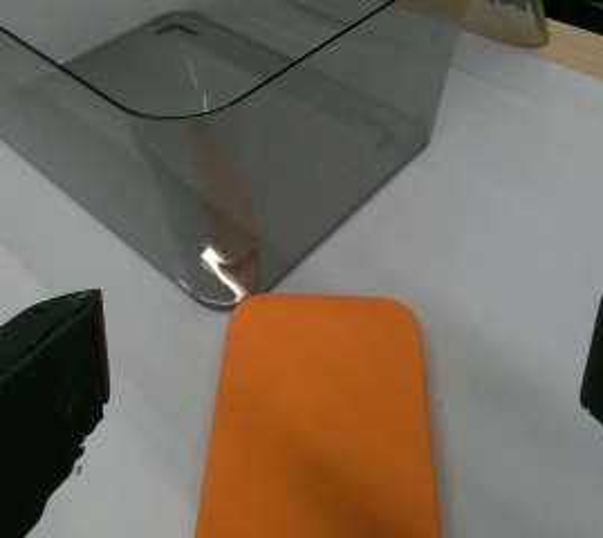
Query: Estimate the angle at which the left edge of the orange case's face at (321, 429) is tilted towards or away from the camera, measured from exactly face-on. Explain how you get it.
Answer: Normal (right, down, forward): (0.00, -0.59, -0.81)
Result: 2° towards
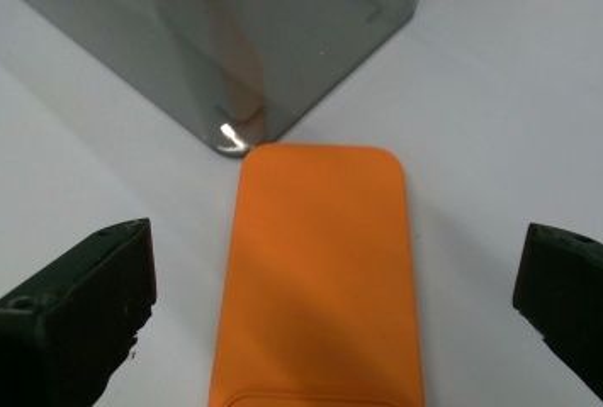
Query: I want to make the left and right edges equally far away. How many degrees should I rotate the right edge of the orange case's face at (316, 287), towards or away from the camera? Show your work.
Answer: Normal (right, down, forward): (0.01, -0.45, -0.89)
Result: turn it 3° towards the camera
